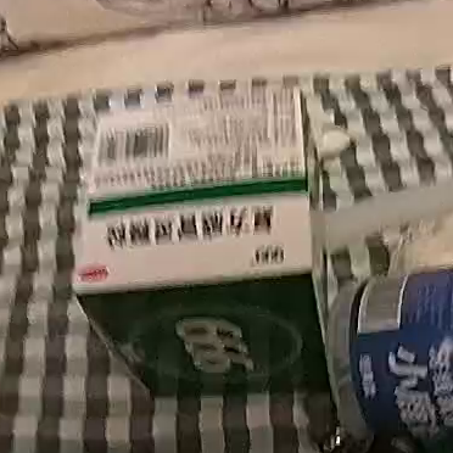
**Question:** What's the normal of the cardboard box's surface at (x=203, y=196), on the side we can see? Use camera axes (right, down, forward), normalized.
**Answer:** x=-0.19, y=-0.56, z=-0.81

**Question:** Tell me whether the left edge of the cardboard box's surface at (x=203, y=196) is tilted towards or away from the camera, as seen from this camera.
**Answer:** away

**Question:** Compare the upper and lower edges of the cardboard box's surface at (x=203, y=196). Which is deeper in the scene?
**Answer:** upper

